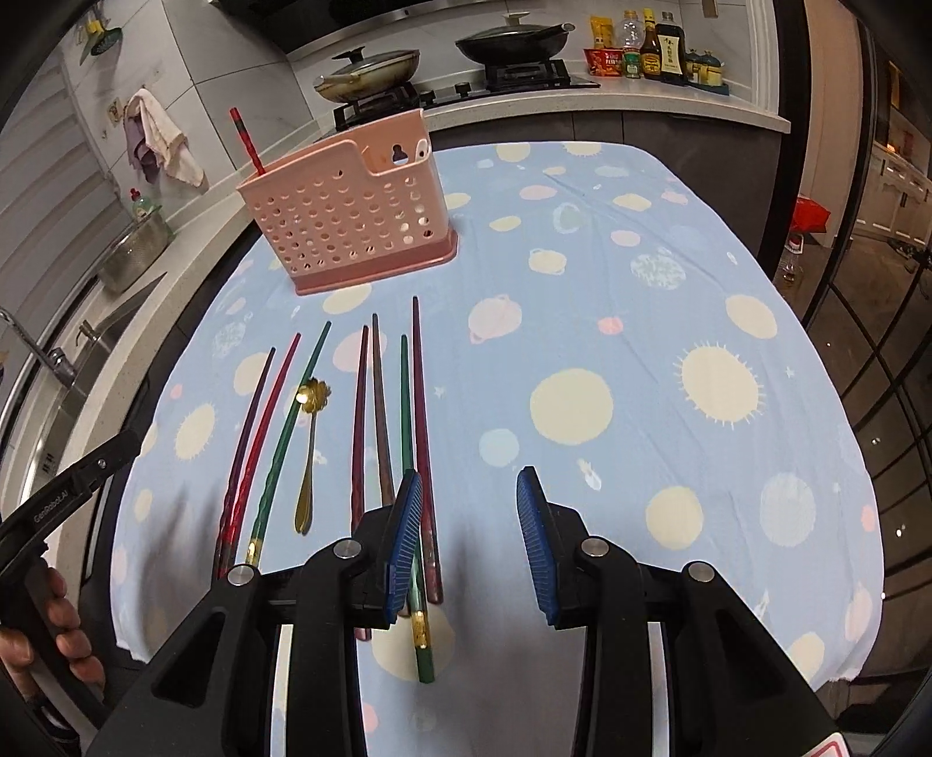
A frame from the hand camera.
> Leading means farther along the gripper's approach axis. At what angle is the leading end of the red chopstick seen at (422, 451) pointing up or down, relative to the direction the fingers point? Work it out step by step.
Ends: upper (415, 296); lower (436, 604)
Axis, lower to upper (right, down, forward): [-0.12, -0.77, 0.63]
Fingers: [0.00, -0.22, 0.98]
Result: 38 deg up
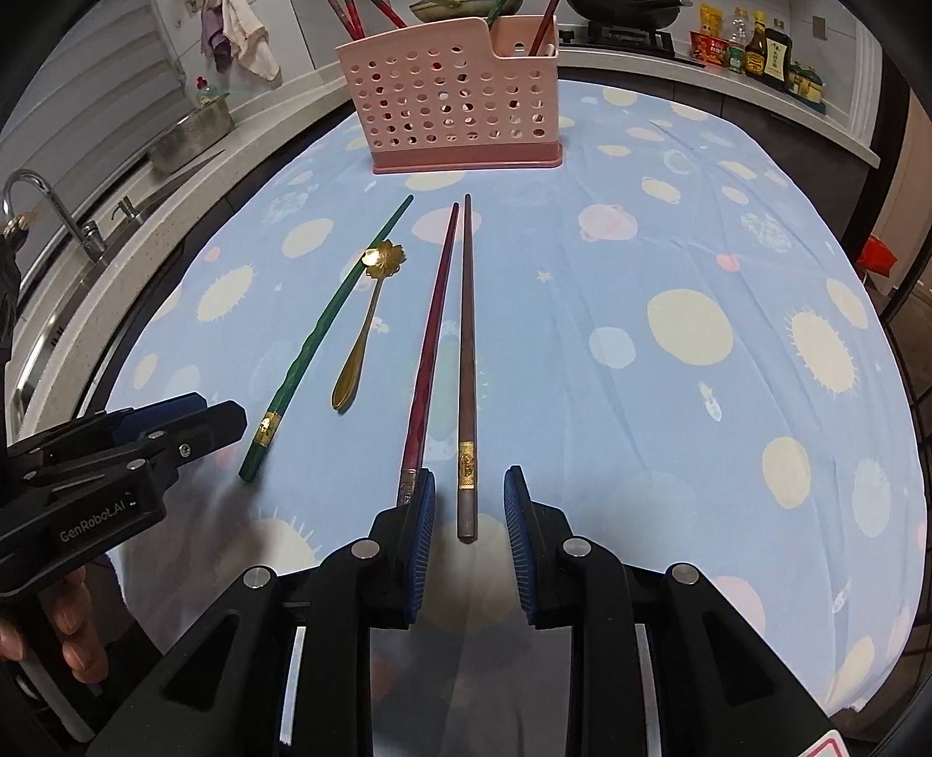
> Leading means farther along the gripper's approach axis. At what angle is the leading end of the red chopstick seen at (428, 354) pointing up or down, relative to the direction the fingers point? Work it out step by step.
Ends: upper (456, 202); lower (406, 506)
Axis, lower to upper (right, down, forward): [0.07, -0.84, 0.53]
Fingers: [0.00, -0.22, 0.98]
Result: 45 deg up
